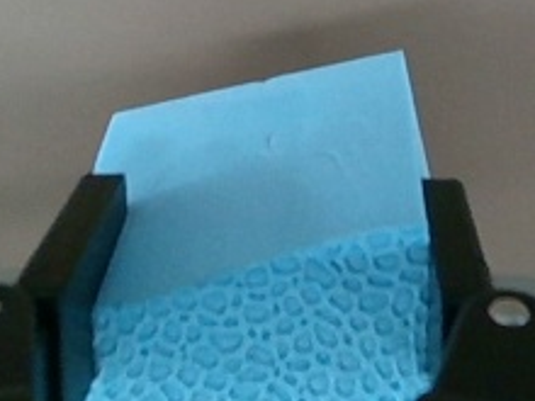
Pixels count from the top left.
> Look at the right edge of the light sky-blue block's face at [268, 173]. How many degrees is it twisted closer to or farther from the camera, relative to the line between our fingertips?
Closer to the camera by 3 degrees.
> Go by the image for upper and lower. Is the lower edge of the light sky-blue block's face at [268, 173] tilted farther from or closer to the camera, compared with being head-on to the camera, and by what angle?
Closer to the camera by 48 degrees.
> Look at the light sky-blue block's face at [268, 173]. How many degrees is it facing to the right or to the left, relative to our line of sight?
To the left by 9 degrees.
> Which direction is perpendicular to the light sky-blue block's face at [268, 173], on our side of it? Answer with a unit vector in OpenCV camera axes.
(-0.10, -0.72, -0.69)
